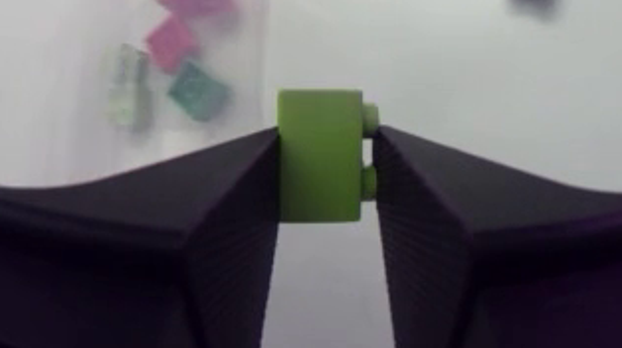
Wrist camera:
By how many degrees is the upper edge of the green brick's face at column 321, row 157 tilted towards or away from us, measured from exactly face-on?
towards by 8 deg
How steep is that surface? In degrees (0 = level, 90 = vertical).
25 deg
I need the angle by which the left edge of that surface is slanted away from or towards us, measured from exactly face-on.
towards by 2 deg
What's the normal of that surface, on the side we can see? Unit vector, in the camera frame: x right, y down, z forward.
(0.00, 0.17, -0.99)
